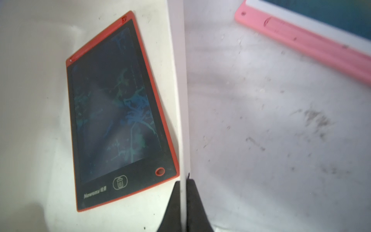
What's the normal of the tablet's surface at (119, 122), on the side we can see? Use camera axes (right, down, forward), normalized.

x=-0.30, y=-0.10, z=-0.95

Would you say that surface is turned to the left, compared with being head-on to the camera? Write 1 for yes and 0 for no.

1

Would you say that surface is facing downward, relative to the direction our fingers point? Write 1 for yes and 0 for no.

0

